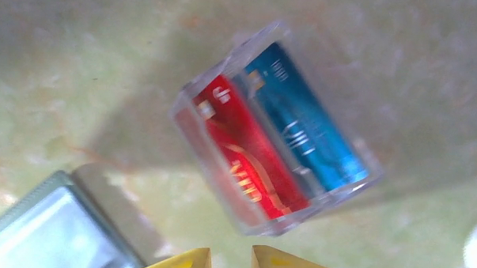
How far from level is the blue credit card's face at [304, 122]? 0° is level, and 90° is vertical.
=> 17 degrees
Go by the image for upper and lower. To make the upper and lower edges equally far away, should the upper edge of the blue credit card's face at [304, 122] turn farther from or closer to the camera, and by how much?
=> turn it 3 degrees farther from the camera
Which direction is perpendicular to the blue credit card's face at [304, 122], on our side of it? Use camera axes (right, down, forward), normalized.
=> x=-0.16, y=0.10, z=-0.98
